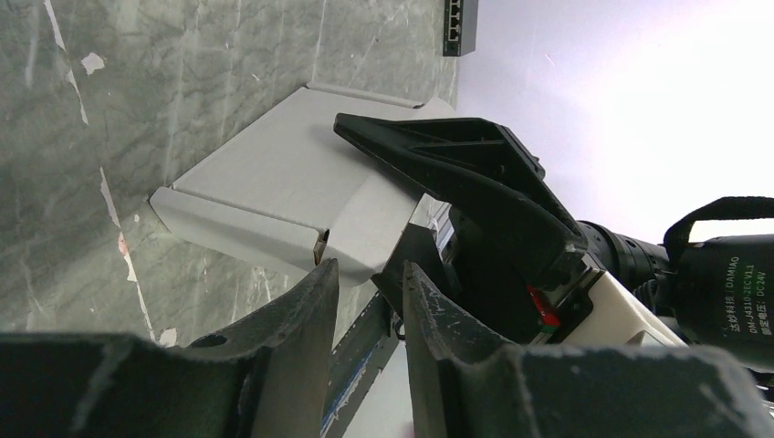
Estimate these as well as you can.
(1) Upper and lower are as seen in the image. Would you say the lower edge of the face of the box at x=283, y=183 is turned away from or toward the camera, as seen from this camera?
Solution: Toward
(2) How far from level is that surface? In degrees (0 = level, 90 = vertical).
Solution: 82°
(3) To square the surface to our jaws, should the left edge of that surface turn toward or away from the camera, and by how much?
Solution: Turn it away from the camera by 1°
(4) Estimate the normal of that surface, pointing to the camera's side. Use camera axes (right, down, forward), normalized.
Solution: [0.02, -0.74, -0.67]
